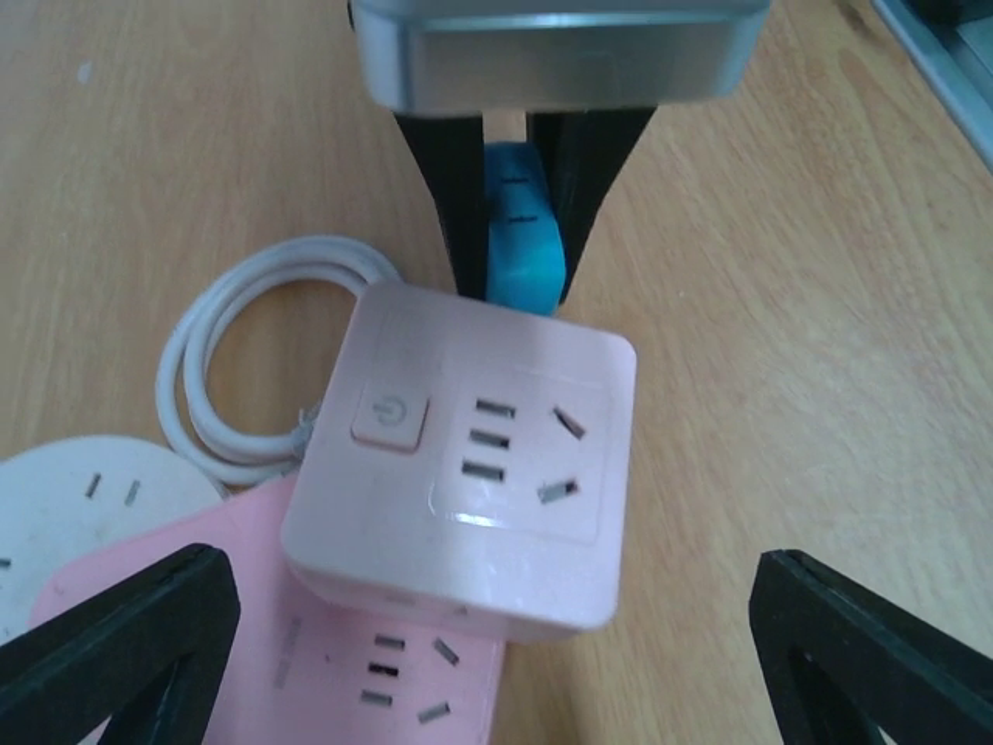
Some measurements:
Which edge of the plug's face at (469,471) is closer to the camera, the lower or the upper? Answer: Lower.
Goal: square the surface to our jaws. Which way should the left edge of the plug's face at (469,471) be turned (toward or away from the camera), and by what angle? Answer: Turn it away from the camera by 5 deg.
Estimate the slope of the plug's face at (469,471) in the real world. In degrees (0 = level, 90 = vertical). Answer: 17 deg.
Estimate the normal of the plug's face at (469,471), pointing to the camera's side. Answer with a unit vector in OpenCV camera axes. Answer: x=0.09, y=-0.40, z=-0.91
